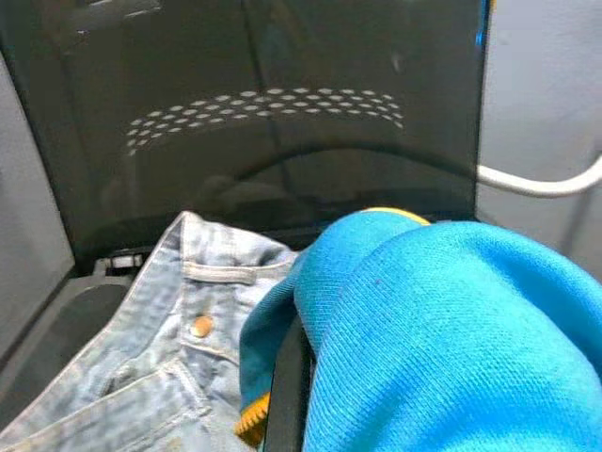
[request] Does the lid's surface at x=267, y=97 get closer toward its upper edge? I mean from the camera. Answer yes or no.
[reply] Yes
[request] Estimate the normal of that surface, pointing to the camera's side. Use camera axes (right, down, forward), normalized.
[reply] x=0.09, y=0.51, z=-0.86
